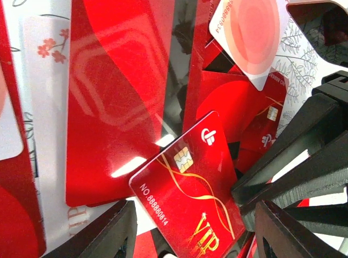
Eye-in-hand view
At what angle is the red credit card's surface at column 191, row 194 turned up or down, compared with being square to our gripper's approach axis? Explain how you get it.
Normal (right, down, forward): x=0.57, y=0.18, z=-0.80
Fingers: x=0.08, y=-0.42, z=0.90
Result: up by 11°
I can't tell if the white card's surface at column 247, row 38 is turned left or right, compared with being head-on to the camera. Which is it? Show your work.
Normal (right, down, forward): x=0.54, y=0.16, z=-0.83
Result: right
